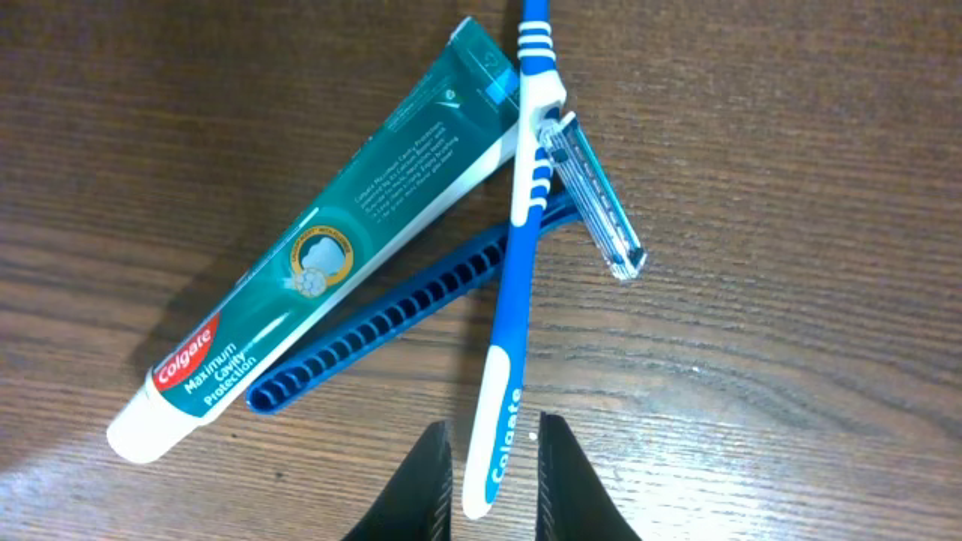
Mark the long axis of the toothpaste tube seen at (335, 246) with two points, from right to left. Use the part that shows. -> (519, 71) and (119, 454)
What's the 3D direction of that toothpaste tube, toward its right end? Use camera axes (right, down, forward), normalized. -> [0.72, -0.69, 0.02]
